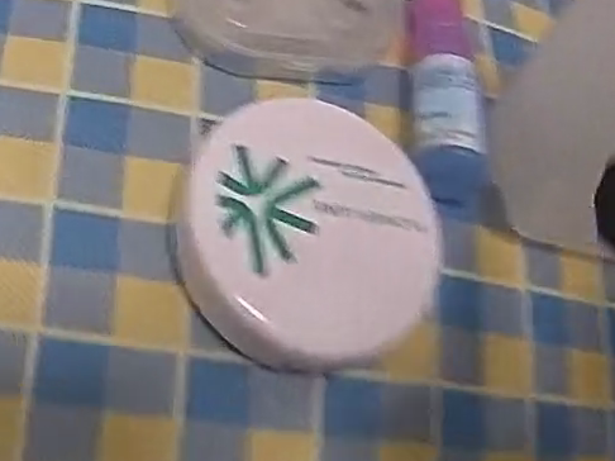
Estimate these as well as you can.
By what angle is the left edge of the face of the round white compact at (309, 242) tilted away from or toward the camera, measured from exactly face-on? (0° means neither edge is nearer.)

26° toward the camera

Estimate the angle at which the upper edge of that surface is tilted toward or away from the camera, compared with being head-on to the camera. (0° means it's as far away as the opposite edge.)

22° away from the camera

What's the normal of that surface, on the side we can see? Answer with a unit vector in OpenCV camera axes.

(0.41, -0.35, -0.84)

